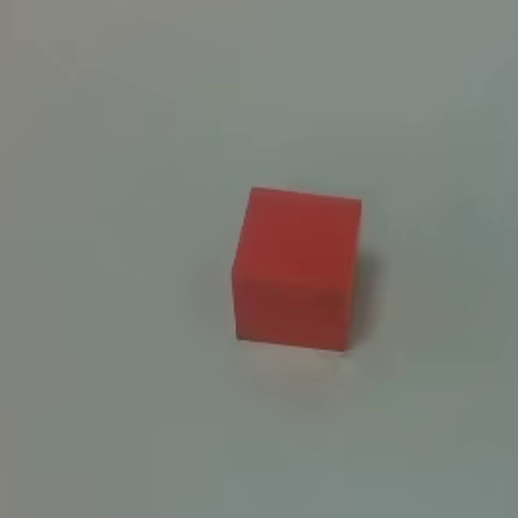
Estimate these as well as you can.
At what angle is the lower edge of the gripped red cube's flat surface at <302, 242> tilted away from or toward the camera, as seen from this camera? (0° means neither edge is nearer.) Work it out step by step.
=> Normal (right, down, forward): x=-0.05, y=-0.55, z=-0.84
Result: toward the camera by 34 degrees
